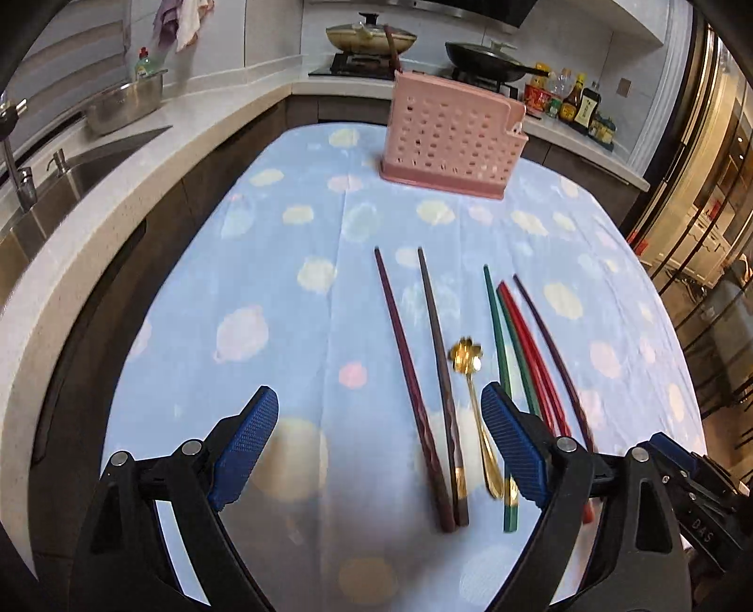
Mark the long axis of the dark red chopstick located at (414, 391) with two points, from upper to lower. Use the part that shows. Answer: (375, 248) and (449, 532)
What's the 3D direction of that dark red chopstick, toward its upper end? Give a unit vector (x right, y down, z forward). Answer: [-0.19, -0.81, 0.56]
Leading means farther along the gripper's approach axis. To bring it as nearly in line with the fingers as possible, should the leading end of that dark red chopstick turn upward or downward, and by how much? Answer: turn it downward by 40 deg
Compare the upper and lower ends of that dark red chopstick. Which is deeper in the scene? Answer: the upper end
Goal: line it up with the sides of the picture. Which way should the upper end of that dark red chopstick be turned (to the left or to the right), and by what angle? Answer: turn it to the right by 15 deg
